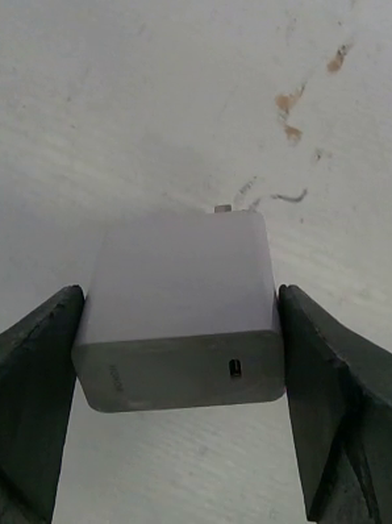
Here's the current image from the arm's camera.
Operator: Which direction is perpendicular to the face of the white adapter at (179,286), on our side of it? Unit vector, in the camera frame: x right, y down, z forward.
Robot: (-0.09, -0.82, -0.57)
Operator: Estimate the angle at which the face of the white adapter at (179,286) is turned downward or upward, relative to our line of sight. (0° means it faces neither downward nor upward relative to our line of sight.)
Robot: upward by 53°
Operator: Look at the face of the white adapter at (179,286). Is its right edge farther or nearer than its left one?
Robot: nearer
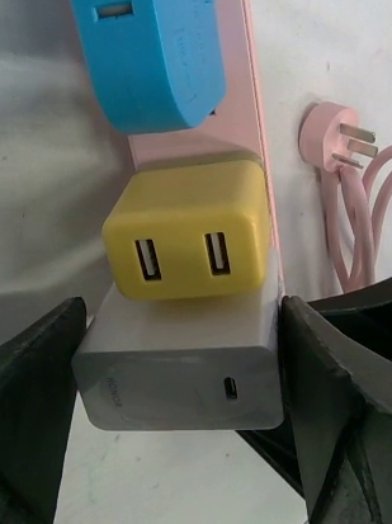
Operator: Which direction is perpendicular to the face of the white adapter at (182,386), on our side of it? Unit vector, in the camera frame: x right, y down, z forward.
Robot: (-0.10, 0.48, -0.87)
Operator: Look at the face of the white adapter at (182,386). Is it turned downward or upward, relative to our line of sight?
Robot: downward
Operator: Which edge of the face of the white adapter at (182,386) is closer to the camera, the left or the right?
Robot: the right edge
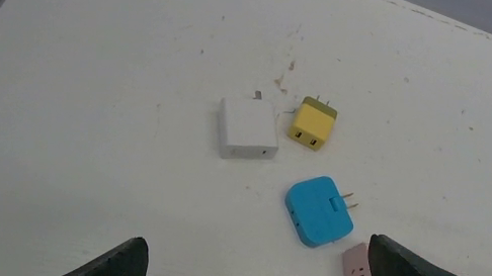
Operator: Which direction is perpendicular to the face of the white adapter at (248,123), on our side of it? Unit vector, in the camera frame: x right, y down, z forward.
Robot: (0.21, -0.50, -0.84)
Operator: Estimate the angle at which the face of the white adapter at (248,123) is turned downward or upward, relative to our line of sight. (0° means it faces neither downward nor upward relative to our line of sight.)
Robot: upward by 33°
